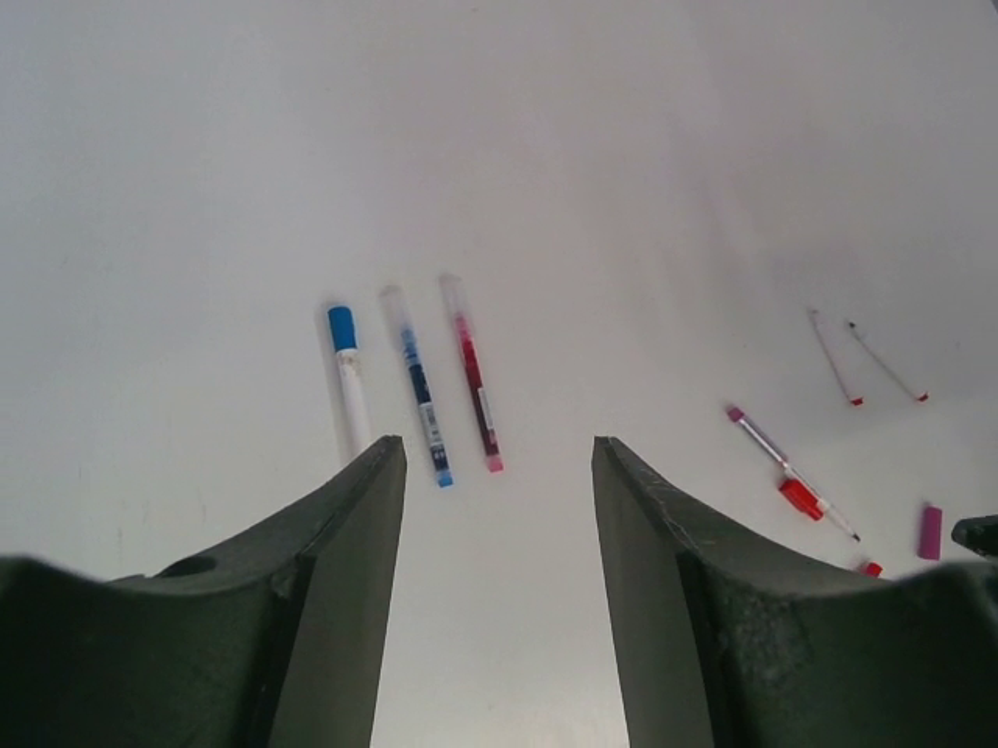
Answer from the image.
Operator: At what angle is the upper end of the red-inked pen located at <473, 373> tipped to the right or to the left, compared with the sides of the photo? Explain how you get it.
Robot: Ends: upper <450, 273>; lower <497, 472>
Result: Left by 13°.
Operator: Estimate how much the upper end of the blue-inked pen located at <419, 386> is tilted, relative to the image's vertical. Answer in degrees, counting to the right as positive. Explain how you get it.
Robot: Ends: upper <391, 286>; lower <447, 486>
Result: -16
